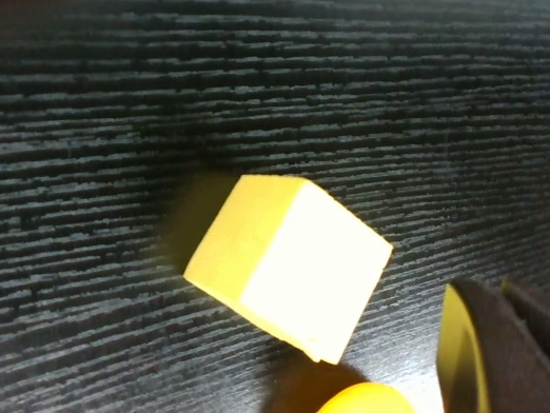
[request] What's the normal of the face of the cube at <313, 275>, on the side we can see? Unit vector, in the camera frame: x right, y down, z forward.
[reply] (0.50, 0.04, -0.87)
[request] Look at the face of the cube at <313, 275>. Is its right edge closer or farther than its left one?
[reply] farther
